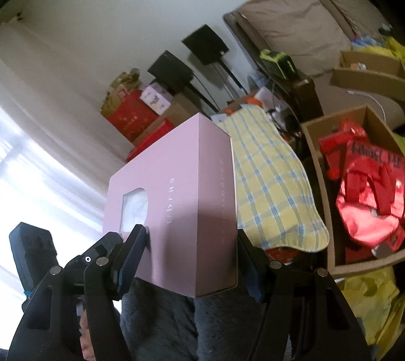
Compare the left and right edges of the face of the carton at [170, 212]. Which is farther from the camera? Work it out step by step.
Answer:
Normal (right, down, forward): (-0.67, -0.26, -0.69)
Result: left
